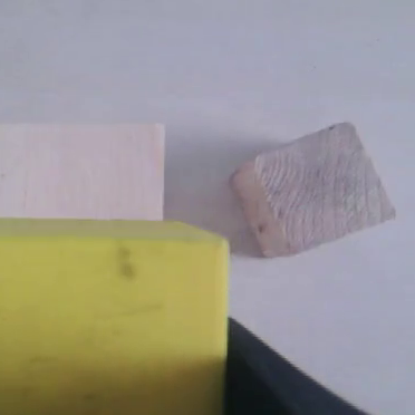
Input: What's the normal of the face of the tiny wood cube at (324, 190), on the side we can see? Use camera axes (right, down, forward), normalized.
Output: x=0.12, y=-0.14, z=-0.98
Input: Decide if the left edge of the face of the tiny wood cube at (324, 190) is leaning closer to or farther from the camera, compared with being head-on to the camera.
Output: Closer to the camera
